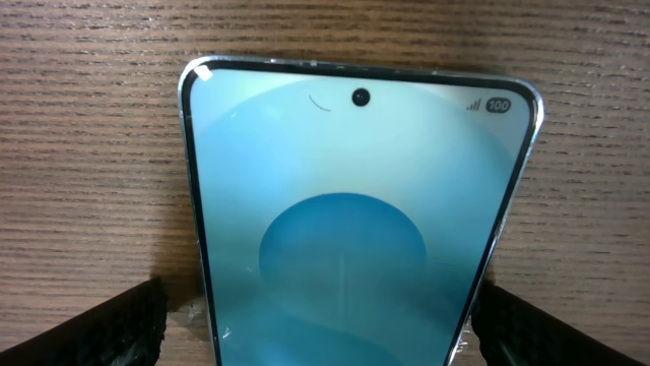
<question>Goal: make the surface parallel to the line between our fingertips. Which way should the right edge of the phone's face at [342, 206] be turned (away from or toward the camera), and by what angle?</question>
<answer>0°</answer>
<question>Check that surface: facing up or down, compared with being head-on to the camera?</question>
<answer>down</answer>
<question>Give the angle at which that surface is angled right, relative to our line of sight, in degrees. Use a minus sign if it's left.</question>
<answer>3</answer>
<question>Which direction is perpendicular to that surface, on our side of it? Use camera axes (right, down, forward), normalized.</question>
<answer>[0.00, 0.42, -0.91]</answer>
